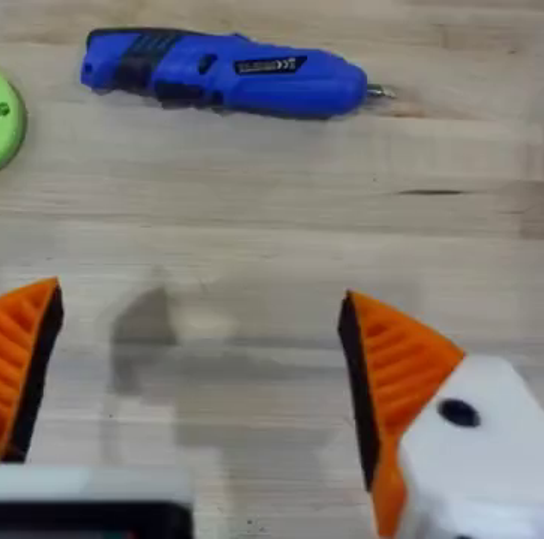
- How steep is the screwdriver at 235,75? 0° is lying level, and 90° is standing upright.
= 3 degrees
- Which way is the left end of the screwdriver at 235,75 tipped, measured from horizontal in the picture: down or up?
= up
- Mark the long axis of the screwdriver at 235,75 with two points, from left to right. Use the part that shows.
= 82,53 and 393,98
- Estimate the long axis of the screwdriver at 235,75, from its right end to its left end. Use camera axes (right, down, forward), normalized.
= [-0.98, -0.16, -0.13]
